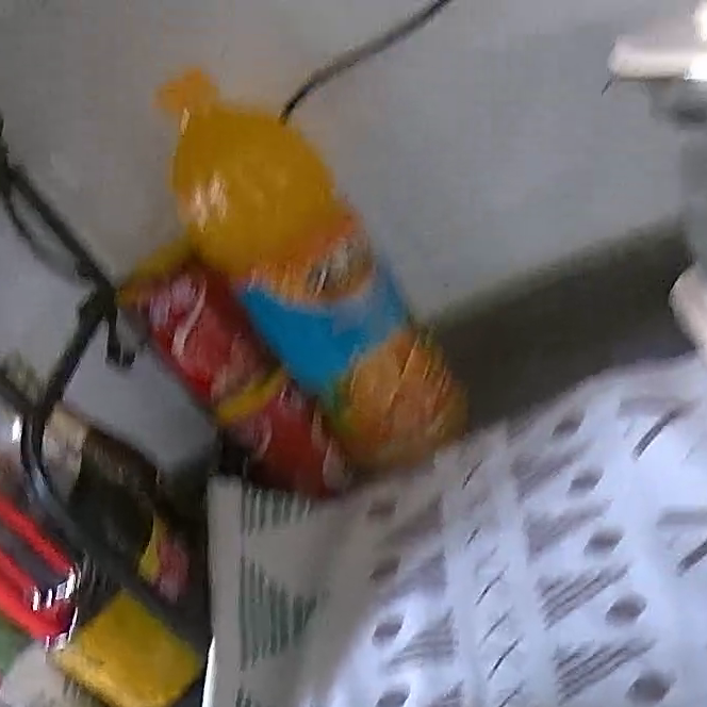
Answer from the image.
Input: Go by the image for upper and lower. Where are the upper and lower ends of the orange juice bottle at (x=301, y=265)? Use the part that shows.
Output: (x=171, y=81) and (x=430, y=456)
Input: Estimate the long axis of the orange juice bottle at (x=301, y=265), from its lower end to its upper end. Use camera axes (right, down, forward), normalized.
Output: (-0.53, -0.78, -0.33)
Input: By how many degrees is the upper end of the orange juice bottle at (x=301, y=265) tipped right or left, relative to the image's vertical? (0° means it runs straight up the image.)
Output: 35° left
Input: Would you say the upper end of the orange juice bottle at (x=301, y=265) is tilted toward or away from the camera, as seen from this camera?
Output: Toward
